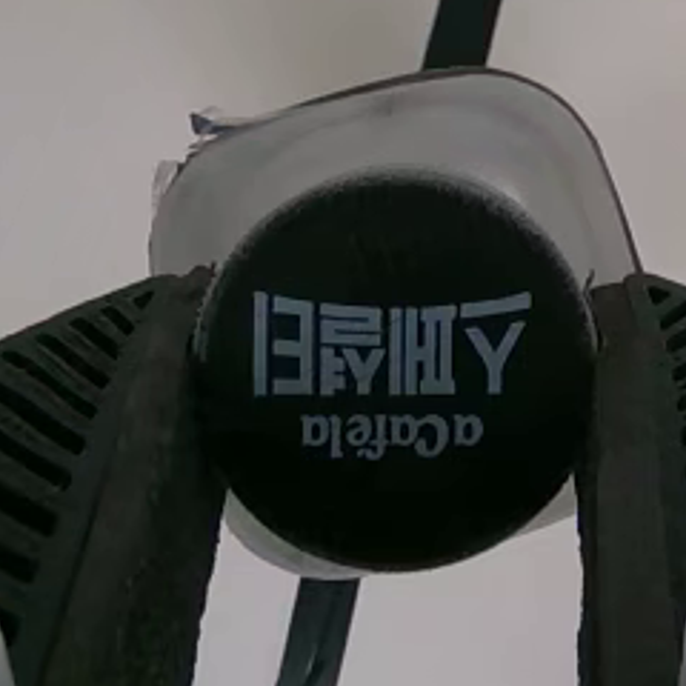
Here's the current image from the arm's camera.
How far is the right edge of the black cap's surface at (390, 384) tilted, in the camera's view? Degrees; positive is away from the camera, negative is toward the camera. -4
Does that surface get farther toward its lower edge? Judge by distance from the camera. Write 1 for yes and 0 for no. 1
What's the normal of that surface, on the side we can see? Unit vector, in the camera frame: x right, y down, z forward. (-0.12, 0.18, -0.98)
